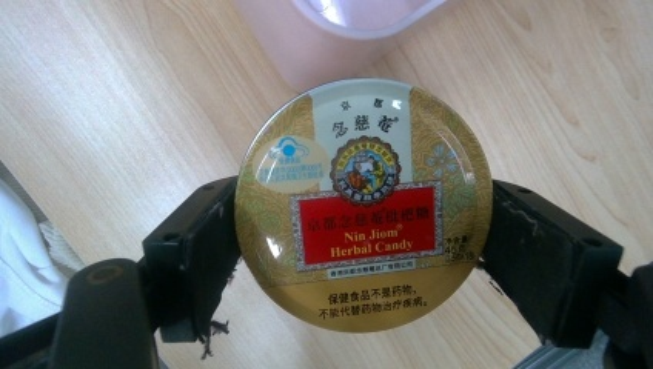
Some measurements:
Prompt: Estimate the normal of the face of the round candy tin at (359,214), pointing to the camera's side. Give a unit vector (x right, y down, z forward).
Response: [0.06, 0.17, -0.98]

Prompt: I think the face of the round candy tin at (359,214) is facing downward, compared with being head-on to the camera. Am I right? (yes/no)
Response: yes

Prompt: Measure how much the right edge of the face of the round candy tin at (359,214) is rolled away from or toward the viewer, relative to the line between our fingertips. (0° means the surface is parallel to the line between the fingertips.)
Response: 3 degrees away

